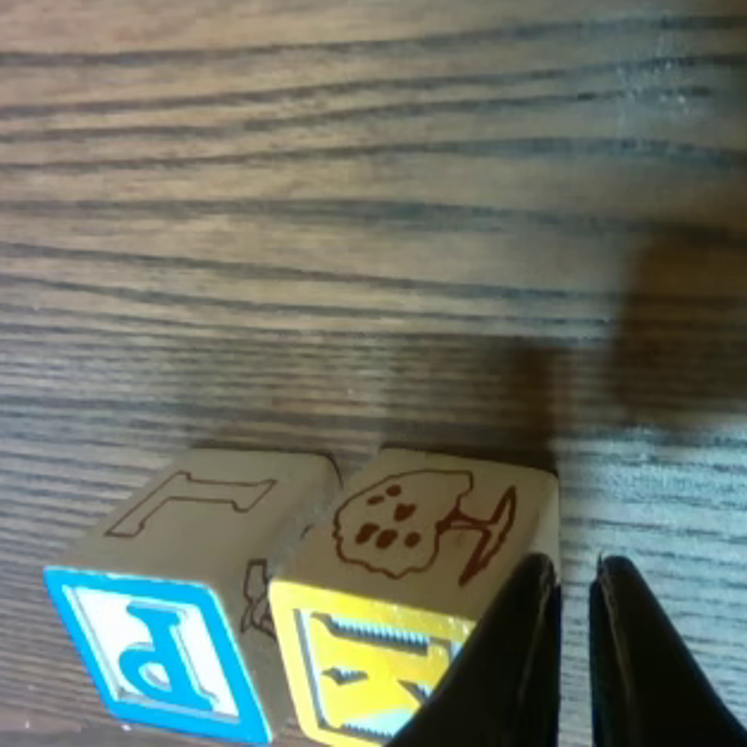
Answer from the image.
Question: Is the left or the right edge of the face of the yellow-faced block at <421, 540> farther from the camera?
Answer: left

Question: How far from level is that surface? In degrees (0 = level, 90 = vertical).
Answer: 89°

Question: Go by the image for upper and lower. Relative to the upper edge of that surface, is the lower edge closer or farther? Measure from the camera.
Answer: closer

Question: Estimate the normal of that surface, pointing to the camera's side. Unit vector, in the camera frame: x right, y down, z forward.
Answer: (-0.12, -0.88, -0.45)

